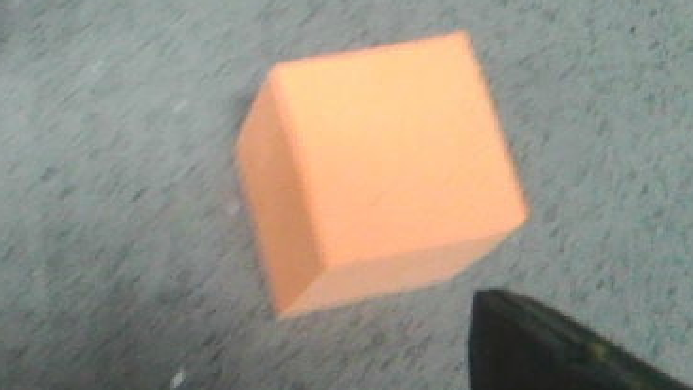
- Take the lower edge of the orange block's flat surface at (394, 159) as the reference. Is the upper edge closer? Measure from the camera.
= No.
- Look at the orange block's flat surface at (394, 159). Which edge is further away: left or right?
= The right edge.
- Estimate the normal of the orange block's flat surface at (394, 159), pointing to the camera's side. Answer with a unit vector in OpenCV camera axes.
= x=0.28, y=-0.32, z=-0.90
